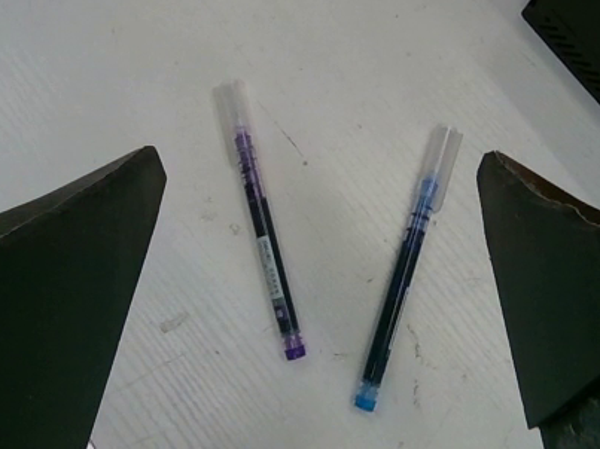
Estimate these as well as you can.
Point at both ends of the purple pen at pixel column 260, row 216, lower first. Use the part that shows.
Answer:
column 296, row 358 and column 227, row 83
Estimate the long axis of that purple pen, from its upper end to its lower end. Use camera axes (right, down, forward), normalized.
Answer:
x=0.27, y=0.95, z=-0.17
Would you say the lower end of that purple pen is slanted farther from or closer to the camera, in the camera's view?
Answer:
closer
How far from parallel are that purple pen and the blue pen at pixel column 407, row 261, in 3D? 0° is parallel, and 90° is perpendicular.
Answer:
37°
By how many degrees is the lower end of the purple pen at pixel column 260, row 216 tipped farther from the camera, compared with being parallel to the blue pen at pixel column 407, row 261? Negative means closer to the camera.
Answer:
-5
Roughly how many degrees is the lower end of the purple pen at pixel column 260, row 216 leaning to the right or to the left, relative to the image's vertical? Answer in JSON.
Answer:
{"direction": "right", "degrees": 14}
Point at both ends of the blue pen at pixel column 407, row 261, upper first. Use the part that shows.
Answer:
column 450, row 127 and column 360, row 408
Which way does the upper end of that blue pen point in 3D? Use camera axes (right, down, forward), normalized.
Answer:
x=0.36, y=-0.92, z=0.13
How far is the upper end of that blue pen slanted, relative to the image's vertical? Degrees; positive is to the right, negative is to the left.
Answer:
18
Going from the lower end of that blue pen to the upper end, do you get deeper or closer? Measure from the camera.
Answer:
deeper
